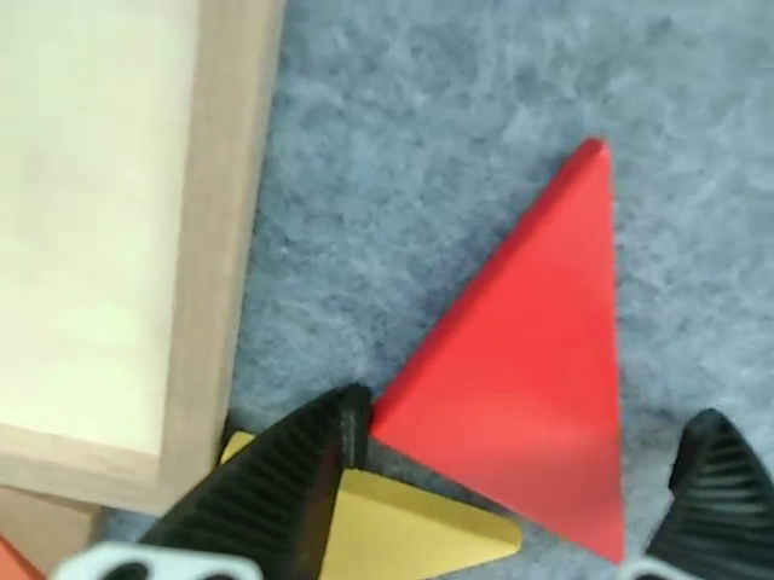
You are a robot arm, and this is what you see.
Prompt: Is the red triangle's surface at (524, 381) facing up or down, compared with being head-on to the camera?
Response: down

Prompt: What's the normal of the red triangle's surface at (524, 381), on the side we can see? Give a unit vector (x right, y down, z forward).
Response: [-0.05, 0.43, -0.90]

